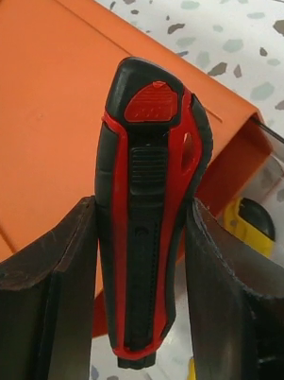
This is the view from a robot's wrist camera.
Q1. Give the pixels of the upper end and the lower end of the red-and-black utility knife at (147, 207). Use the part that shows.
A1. (158, 59) and (135, 368)

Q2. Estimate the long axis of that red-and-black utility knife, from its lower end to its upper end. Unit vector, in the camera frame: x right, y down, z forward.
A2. [0.05, -0.82, -0.57]

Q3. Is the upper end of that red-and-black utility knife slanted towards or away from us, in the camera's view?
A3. Towards us

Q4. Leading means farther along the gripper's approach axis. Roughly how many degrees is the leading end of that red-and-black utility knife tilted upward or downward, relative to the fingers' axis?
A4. Upward by 70 degrees

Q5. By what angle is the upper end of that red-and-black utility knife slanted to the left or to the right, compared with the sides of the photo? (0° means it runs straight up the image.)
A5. To the right by 4 degrees

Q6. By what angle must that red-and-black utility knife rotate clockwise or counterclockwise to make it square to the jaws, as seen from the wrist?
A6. Turn it counterclockwise by 3 degrees

